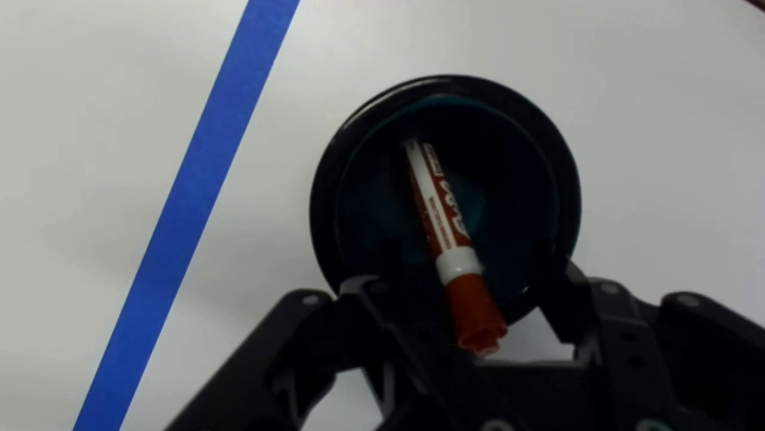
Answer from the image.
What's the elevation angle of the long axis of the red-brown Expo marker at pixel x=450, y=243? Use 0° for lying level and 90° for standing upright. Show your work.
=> Ends: upper x=416, y=138; lower x=486, y=354
Axis, lower to upper (right, down, forward): x=-0.18, y=-0.79, z=0.59
Up: x=0.10, y=0.16, z=-0.98
Result: 46 degrees
